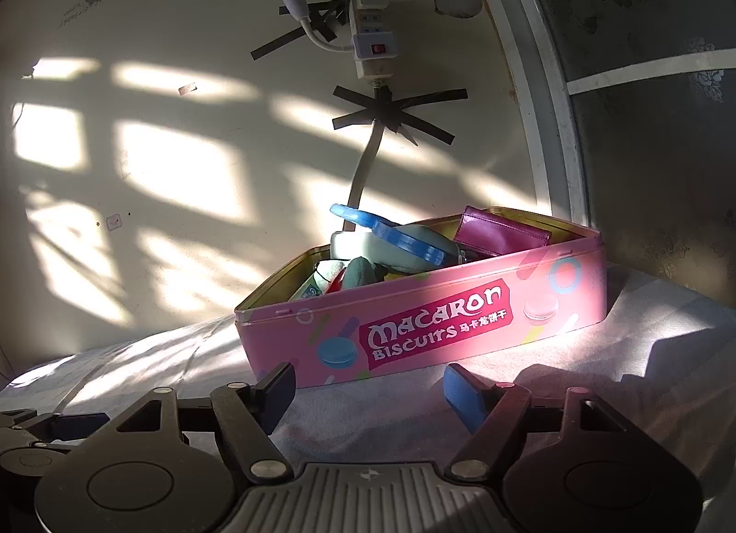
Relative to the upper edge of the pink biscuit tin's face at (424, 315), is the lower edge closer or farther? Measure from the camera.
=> Farther.
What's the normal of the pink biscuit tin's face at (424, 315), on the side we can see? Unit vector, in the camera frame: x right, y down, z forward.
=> x=-0.05, y=0.23, z=-0.97
